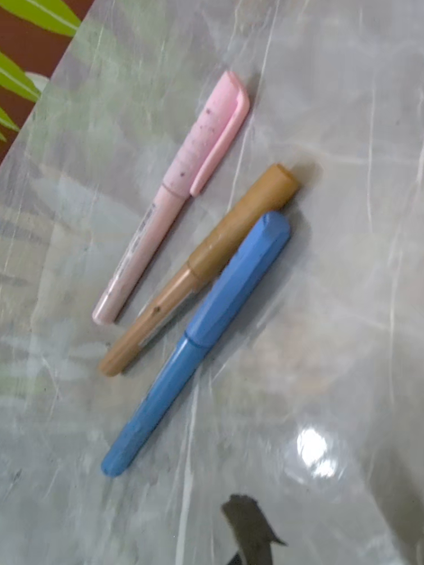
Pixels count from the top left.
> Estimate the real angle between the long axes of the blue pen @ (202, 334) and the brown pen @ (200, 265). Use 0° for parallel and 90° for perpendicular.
13°
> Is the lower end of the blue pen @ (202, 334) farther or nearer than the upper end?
farther
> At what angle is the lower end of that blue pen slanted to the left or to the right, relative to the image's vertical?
33° to the left
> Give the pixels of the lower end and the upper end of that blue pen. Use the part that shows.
(110, 476) and (280, 213)
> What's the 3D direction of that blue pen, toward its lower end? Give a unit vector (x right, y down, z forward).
(-0.49, 0.77, 0.42)
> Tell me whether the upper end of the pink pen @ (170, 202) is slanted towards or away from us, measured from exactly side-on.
towards us
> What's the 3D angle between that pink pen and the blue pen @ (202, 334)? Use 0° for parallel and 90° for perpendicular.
2°
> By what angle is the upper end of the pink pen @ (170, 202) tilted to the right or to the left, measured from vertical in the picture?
31° to the right
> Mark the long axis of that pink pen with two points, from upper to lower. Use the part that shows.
(242, 81) and (97, 323)
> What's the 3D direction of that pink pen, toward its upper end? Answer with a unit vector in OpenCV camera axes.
(0.52, -0.76, -0.40)
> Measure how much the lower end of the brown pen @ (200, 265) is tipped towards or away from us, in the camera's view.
37° away from us
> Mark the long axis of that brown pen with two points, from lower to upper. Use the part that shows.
(102, 373) and (288, 169)
